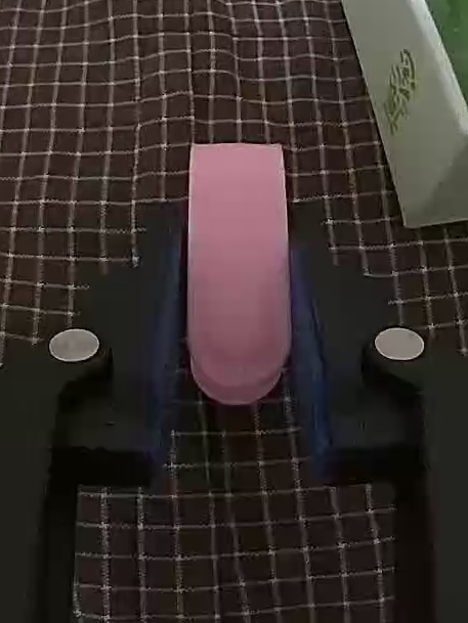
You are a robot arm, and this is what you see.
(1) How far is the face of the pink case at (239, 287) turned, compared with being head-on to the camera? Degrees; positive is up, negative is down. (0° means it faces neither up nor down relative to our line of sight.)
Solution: 5
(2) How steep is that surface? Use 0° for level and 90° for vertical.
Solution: 12°
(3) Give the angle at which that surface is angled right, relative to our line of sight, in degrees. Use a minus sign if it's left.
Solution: 0
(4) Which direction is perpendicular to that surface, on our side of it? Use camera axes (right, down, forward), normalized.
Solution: [-0.01, -0.06, -1.00]
